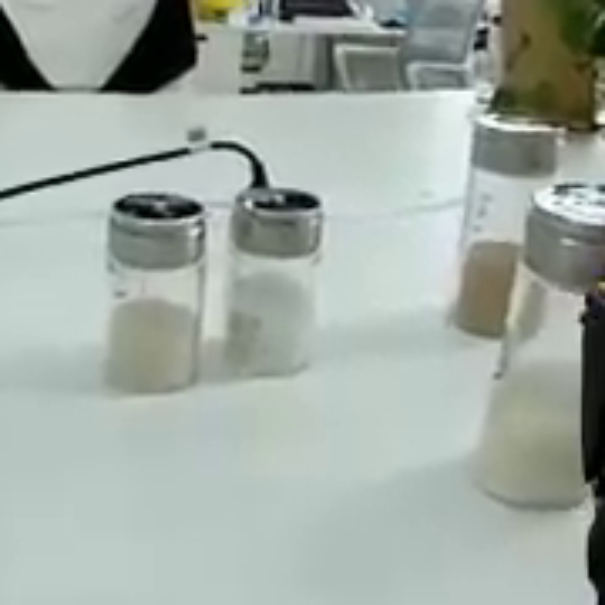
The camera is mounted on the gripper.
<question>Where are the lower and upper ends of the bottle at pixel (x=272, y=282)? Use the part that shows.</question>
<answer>(x=266, y=375) and (x=278, y=189)</answer>
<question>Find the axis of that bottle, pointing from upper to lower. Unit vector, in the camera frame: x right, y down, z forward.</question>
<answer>(-0.06, 0.92, 0.38)</answer>
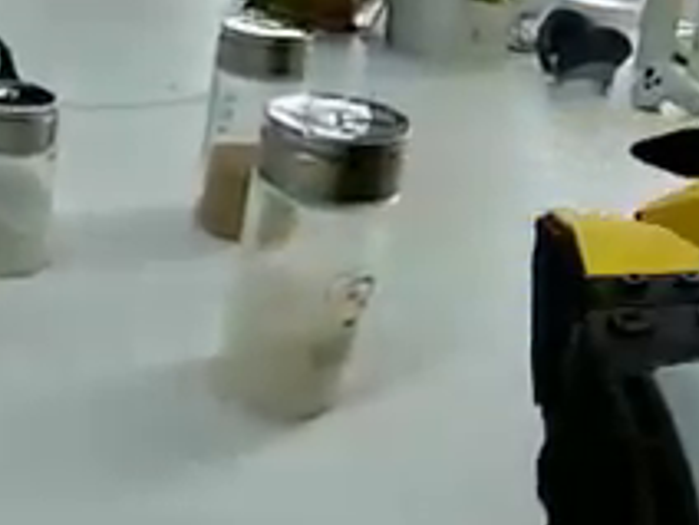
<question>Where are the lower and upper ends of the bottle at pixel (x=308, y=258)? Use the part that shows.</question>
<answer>(x=267, y=415) and (x=342, y=97)</answer>
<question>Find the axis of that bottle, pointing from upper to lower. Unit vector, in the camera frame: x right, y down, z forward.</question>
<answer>(-0.20, 0.87, 0.46)</answer>
